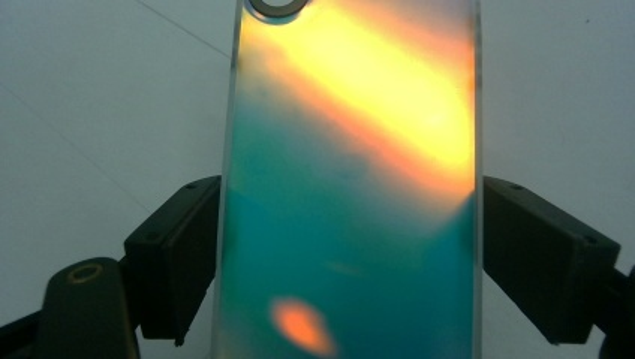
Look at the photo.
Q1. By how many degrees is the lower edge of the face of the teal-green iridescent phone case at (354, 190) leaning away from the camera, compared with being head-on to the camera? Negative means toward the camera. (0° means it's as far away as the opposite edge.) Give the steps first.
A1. Normal (right, down, forward): (-0.02, -0.09, -1.00)
Result: -3

